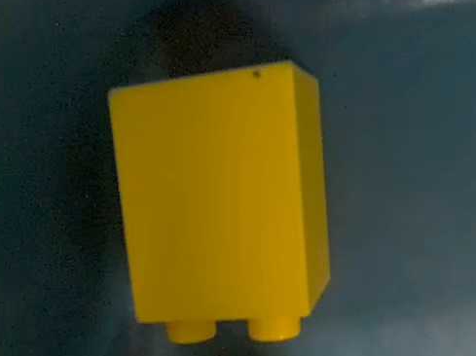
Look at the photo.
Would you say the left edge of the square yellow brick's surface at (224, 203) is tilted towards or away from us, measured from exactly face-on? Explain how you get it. Normal (right, down, forward): x=-0.23, y=0.08, z=-0.97
Result: away
